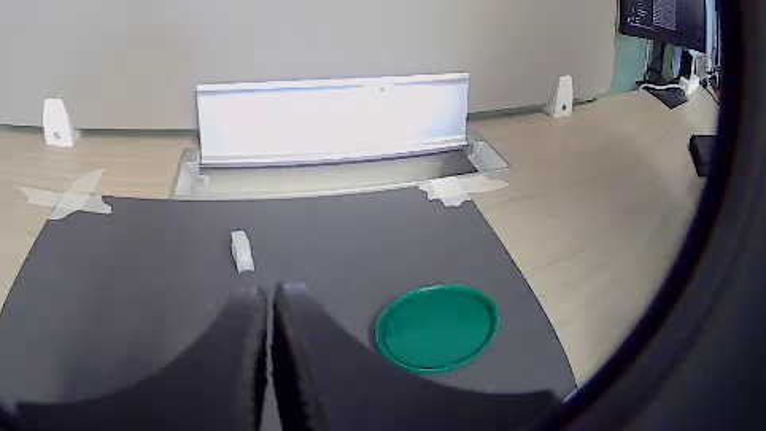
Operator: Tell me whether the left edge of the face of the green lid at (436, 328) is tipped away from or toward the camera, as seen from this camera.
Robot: toward
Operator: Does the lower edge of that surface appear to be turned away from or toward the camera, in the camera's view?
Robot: toward
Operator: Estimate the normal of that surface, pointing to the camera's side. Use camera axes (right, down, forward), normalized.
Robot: x=0.07, y=-0.80, z=-0.60
